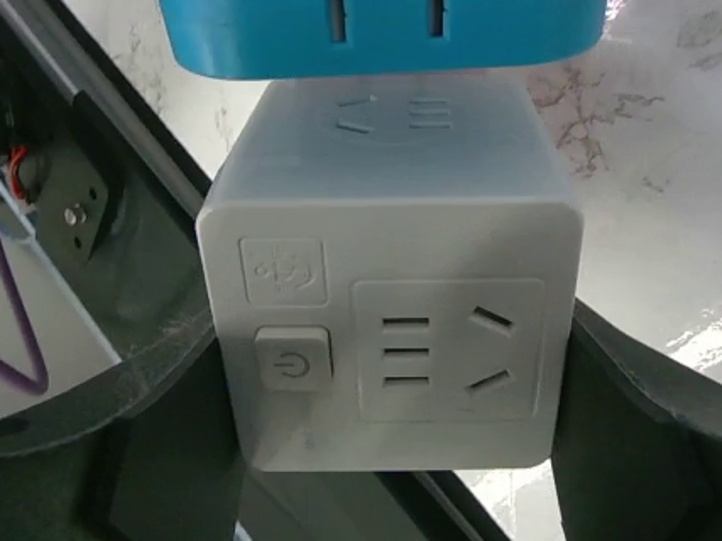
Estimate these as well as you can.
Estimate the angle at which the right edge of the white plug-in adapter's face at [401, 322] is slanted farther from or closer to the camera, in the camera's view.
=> closer by 3 degrees
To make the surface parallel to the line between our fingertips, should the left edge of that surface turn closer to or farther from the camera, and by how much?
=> turn it closer to the camera by 2 degrees
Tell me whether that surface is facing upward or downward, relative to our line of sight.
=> down
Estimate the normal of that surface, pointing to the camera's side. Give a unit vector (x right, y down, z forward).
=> [-0.10, 0.50, -0.86]
